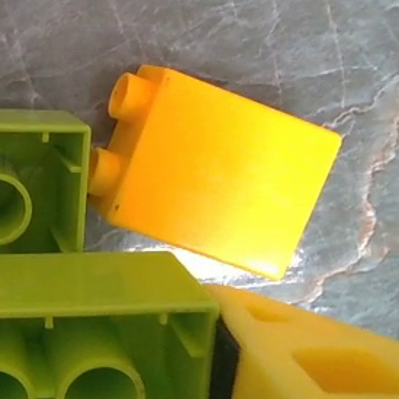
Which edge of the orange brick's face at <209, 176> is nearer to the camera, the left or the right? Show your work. Normal (right, down, forward): x=0.41, y=0.28, z=-0.87
Result: left
